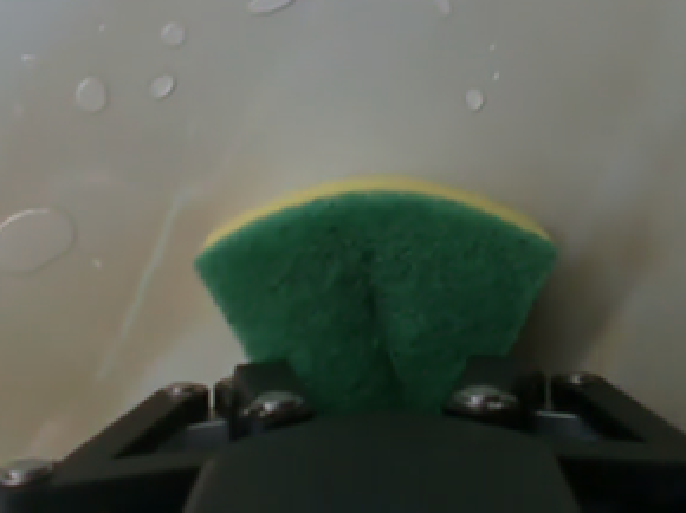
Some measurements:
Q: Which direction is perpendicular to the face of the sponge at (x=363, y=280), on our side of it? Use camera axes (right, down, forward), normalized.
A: x=0.03, y=-0.15, z=-0.99
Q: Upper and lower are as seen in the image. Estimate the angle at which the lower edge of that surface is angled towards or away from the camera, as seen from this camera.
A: 8 deg towards
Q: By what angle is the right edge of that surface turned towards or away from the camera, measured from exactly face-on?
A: 3 deg away
